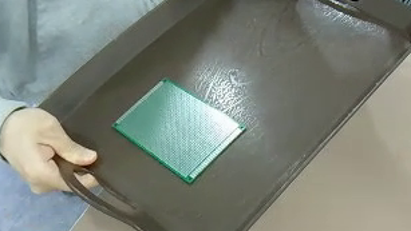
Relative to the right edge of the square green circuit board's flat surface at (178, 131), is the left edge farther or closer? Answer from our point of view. Farther
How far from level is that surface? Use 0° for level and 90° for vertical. 3°
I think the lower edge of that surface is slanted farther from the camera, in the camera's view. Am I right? Nope
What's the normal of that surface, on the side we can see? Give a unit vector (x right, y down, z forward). (-0.18, -0.63, -0.75)
